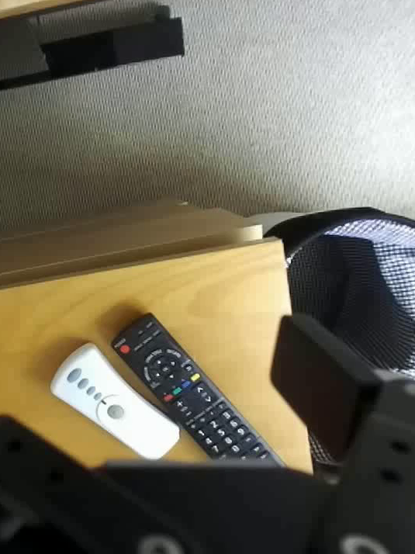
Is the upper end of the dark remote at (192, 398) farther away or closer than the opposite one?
Closer
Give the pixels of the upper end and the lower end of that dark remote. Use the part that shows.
(125, 328) and (268, 477)
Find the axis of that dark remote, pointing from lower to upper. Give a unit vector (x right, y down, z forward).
x=-0.65, y=-0.72, z=-0.26
